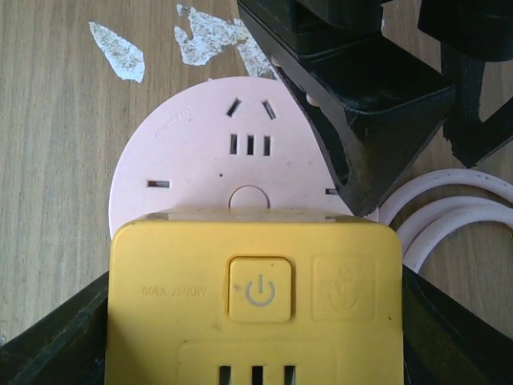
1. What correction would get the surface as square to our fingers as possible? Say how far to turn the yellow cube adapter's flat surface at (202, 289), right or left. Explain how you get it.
Normal (right, down, forward): x=0.05, y=-0.03, z=-1.00
Fingers: x=-0.01, y=-0.52, z=0.85
Result: turn it left by 3°
